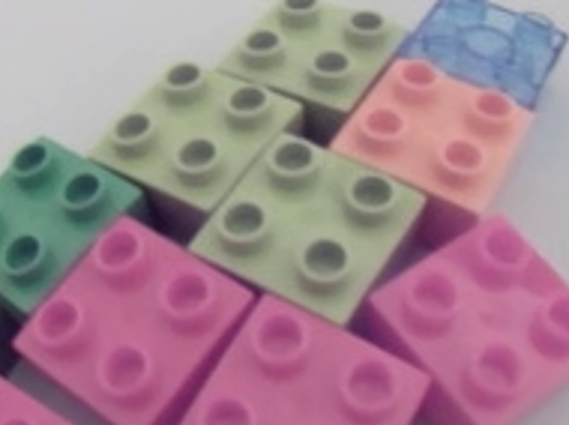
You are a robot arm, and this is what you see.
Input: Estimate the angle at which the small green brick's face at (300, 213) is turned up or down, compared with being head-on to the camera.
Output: 34° up
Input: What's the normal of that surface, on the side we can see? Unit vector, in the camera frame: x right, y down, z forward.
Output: x=-0.05, y=-0.55, z=-0.83
